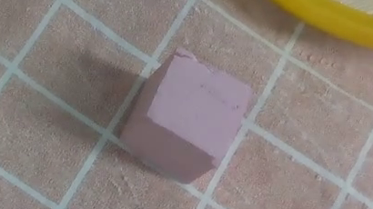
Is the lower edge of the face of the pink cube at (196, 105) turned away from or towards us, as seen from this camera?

Towards us

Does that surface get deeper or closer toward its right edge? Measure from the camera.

Deeper

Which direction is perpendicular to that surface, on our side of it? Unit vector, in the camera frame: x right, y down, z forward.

[0.38, -0.36, -0.85]

